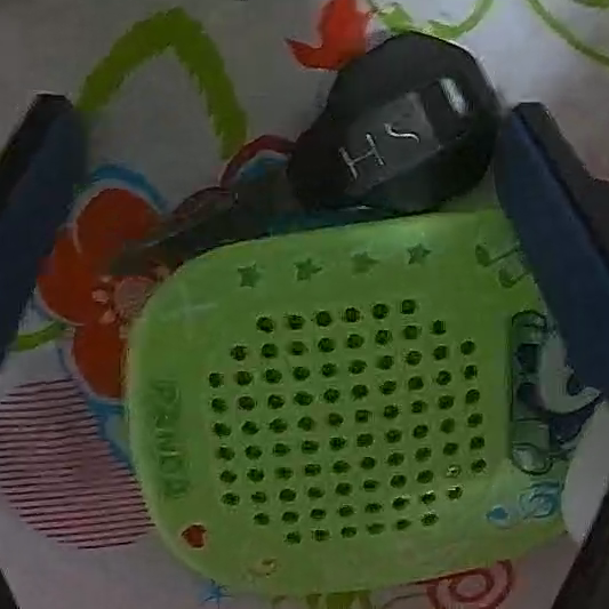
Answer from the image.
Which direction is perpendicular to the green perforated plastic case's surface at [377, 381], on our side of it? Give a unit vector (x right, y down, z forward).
(0.03, 0.16, -0.99)
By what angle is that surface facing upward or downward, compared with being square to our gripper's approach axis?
38 degrees upward
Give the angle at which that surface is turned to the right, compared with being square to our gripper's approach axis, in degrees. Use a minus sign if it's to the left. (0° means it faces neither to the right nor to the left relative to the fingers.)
-1
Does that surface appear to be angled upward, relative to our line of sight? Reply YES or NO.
NO
